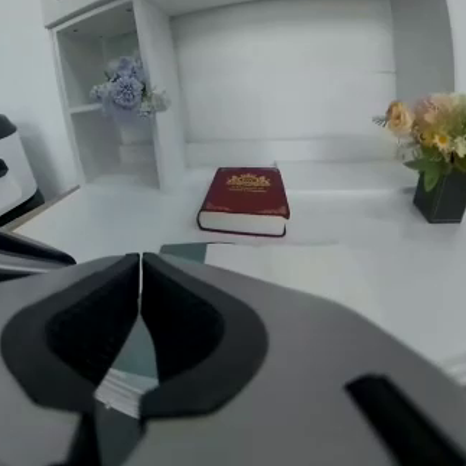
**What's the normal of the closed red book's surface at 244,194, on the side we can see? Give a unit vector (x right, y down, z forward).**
(0.02, -0.79, -0.61)

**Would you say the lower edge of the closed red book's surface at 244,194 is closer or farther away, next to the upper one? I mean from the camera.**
closer

